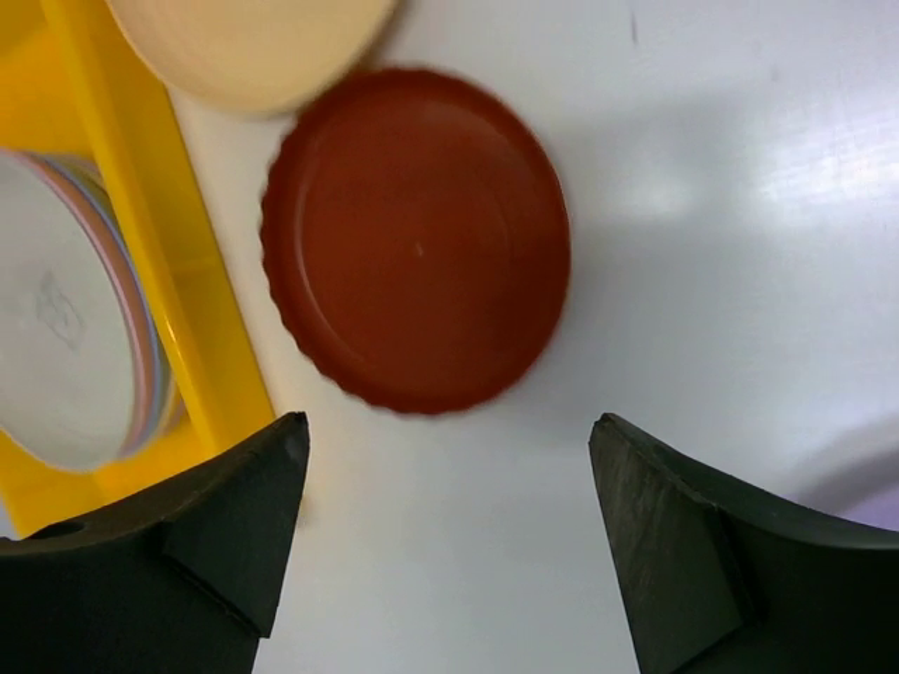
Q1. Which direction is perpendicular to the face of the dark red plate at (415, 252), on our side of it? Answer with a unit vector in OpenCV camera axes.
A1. (-0.40, 0.25, -0.88)

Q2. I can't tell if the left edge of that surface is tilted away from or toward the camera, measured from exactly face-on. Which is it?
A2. away

